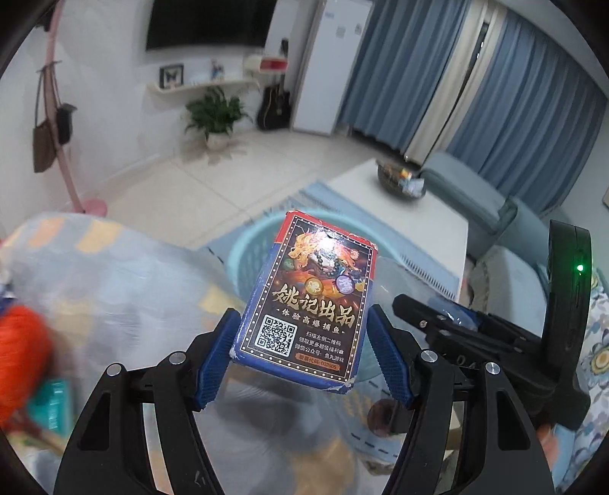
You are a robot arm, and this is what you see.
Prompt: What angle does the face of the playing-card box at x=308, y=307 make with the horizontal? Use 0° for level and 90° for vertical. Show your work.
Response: Normal (right, down, forward): x=0.25, y=-0.53, z=-0.81
Up: x=0.24, y=-0.63, z=-0.74
Result: 7°

